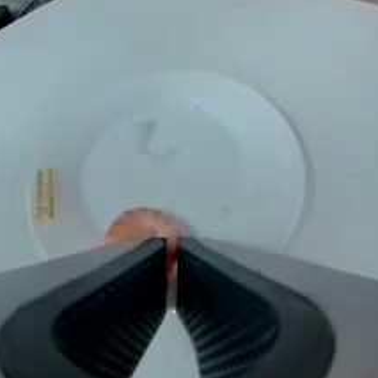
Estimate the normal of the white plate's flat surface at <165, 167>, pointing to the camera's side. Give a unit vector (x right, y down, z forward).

(-0.09, -0.42, -0.90)

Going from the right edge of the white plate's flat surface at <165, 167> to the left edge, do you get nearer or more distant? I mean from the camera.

more distant

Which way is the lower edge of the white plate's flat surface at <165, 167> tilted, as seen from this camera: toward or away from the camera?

toward

